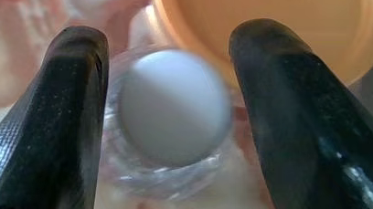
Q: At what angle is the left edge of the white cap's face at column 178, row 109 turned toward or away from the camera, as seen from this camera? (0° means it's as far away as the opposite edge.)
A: 1° away
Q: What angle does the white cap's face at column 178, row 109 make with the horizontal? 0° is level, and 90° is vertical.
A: 15°
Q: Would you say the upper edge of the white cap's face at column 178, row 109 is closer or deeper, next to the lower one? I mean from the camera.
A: deeper
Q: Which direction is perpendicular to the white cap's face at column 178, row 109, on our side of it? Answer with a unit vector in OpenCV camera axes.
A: x=0.01, y=-0.34, z=-0.94
